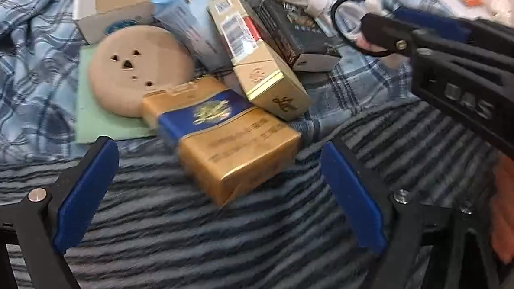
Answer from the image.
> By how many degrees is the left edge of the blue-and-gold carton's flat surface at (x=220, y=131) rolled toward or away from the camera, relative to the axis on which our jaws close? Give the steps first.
Normal (right, down, forward): x=0.03, y=-0.76, z=-0.64
Line between the fingertips: x=0.99, y=-0.02, z=0.16
Result: 3 deg away from the camera
